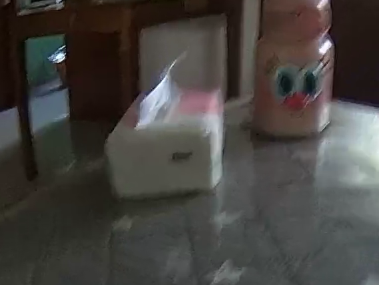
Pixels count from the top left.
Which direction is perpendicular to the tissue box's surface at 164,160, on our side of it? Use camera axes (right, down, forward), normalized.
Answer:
(-0.05, 0.27, -0.96)
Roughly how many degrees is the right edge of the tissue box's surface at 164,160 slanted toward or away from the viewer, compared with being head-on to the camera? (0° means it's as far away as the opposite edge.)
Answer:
6° toward.
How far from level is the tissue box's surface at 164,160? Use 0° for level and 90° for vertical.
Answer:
86°.
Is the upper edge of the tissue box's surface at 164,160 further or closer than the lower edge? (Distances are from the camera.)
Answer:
Closer.
